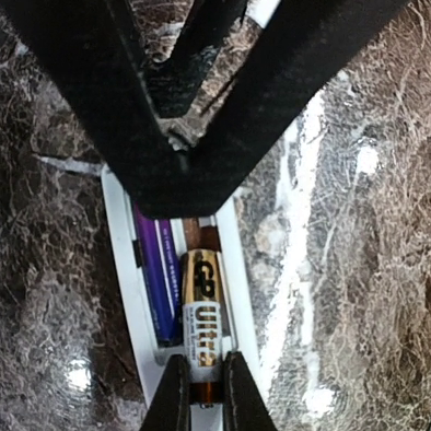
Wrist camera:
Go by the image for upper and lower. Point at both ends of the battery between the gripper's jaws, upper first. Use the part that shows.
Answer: (198, 249) and (208, 405)
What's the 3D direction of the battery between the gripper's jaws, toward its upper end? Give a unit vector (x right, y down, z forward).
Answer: [-0.08, -0.91, 0.42]
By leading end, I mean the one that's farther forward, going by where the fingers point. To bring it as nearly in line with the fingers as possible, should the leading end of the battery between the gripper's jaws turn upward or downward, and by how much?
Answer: Turn it downward by 34°.
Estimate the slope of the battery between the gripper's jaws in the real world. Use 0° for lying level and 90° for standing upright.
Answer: 25°.
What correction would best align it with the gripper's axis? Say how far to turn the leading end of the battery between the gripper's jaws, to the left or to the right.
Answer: Turn it to the right by 3°.
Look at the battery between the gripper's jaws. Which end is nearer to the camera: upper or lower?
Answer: The lower end.
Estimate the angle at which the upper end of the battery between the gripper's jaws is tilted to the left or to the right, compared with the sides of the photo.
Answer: To the left by 4°.
